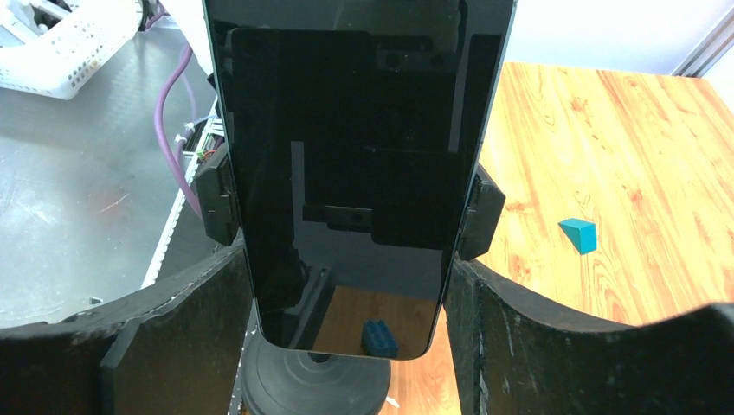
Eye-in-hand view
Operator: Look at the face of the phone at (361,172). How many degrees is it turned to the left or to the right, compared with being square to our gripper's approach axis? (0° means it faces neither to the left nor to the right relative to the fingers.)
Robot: Left by 2 degrees.
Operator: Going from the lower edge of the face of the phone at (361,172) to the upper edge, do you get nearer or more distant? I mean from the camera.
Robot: Nearer.
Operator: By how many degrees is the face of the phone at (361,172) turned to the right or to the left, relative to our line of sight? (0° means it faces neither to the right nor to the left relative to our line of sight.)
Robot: Left by 3 degrees.
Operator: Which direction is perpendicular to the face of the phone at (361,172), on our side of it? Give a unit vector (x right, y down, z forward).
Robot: (-0.04, 0.53, -0.85)
